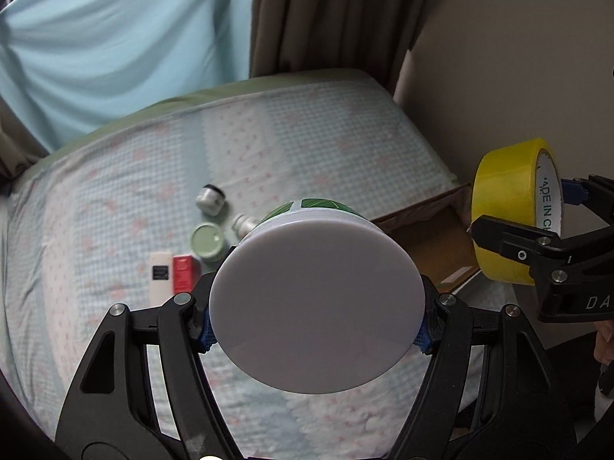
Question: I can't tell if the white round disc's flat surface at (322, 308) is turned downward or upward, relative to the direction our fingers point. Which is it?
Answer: up

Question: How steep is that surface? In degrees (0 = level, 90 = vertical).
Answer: 27°

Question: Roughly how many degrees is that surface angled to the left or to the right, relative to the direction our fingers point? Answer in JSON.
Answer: {"direction": "right", "degrees": 3}

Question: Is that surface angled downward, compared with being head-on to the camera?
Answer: yes

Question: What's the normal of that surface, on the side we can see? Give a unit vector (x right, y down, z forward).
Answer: x=0.02, y=0.12, z=-0.99

